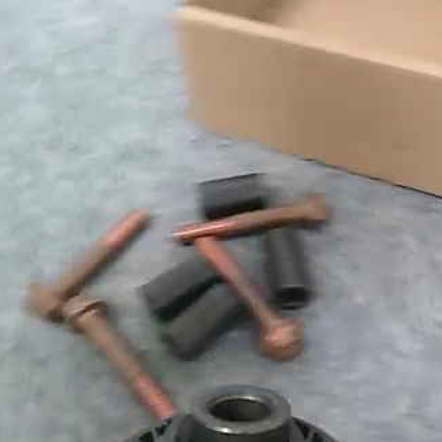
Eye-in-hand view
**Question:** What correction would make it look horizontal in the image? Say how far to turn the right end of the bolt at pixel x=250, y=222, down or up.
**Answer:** turn it 10 degrees down

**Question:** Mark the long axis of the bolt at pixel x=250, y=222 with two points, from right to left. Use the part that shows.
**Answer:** x=326, y=209 and x=173, y=235

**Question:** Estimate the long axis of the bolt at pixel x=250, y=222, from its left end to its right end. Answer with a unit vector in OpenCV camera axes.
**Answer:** x=0.98, y=-0.17, z=-0.02

